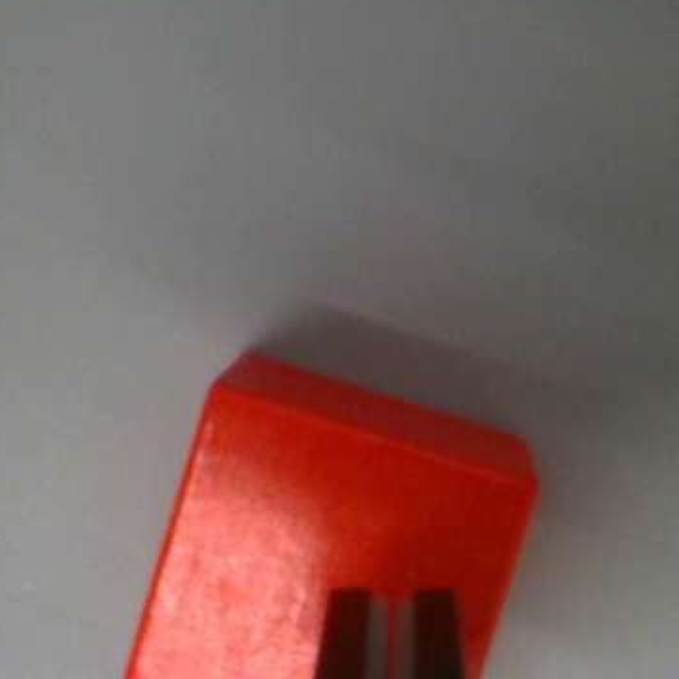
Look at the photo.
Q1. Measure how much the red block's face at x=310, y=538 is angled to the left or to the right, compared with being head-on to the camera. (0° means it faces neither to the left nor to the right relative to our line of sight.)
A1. 7 degrees left

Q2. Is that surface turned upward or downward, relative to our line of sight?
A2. Down

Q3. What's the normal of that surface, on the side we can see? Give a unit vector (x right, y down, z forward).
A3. x=-0.10, y=0.19, z=-0.98

